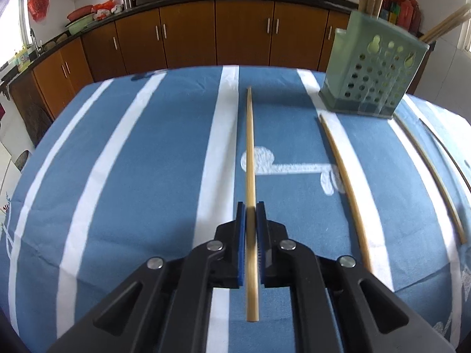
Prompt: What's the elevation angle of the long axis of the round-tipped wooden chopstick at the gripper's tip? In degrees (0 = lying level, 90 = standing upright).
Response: 7 degrees.

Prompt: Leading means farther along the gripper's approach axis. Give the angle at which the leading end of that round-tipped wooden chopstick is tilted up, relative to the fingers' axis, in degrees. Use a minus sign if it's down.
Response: 29

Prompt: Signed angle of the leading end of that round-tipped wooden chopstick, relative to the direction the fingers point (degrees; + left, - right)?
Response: 0

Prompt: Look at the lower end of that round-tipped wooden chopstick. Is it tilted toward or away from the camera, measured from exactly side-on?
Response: Toward the camera.

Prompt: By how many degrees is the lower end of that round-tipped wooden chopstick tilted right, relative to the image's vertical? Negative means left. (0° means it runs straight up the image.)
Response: 1

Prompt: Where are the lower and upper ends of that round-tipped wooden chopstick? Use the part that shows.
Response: (252, 321) and (249, 86)

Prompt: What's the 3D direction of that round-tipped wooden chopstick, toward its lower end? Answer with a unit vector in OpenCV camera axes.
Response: [-0.04, 0.75, -0.66]

